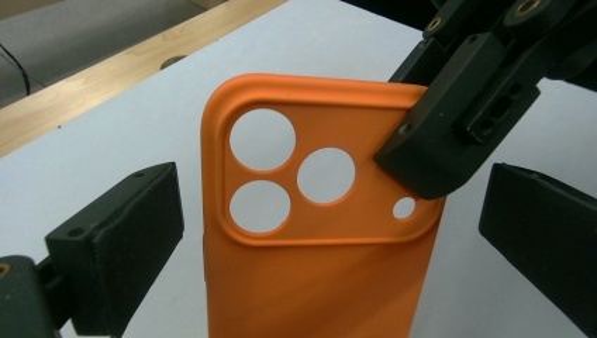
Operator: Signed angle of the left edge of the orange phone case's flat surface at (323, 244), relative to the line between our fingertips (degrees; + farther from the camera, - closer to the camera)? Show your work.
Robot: Normal (right, down, forward): [0.13, 0.41, -0.90]
Line between the fingertips: [1.00, 0.00, 0.00]
Result: -7
